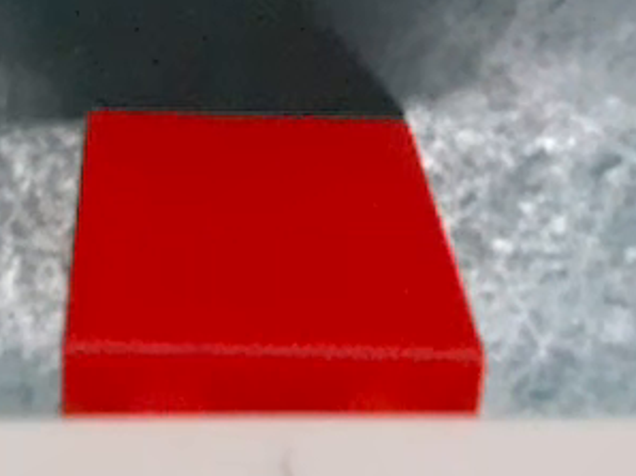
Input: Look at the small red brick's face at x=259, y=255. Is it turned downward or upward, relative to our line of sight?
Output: up
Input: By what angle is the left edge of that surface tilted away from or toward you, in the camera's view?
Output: toward by 5°
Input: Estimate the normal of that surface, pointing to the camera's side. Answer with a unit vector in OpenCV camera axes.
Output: [0.06, -0.87, -0.49]
